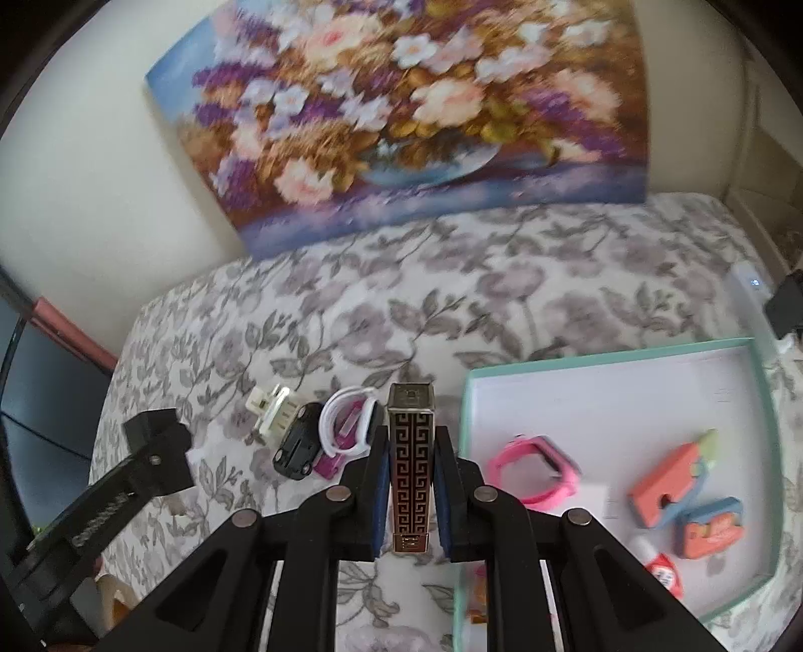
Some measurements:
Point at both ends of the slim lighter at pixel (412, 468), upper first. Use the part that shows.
(410, 382) and (413, 554)

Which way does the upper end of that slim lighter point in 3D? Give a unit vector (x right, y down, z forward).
[-0.02, -0.98, -0.19]

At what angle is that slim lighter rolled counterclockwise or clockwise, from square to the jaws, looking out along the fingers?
1 deg CCW.

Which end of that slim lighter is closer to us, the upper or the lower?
Upper.

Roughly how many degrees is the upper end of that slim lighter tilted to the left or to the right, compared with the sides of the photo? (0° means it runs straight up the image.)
1 deg left.

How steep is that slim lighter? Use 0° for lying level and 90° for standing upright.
43 deg.

